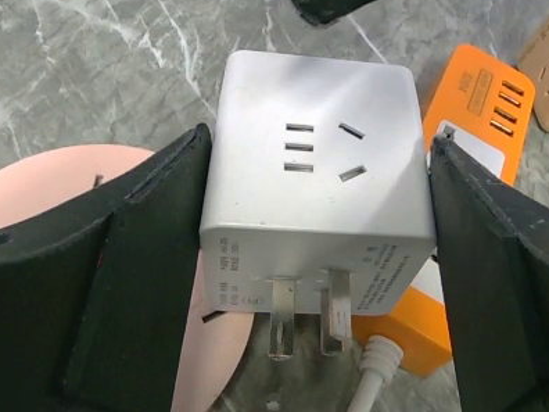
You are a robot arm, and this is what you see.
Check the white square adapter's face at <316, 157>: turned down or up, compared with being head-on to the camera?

Up

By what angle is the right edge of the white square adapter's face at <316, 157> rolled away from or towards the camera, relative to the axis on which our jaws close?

Away from the camera by 9 degrees

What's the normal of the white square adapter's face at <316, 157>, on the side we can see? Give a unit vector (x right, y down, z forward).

x=0.04, y=-0.43, z=-0.90

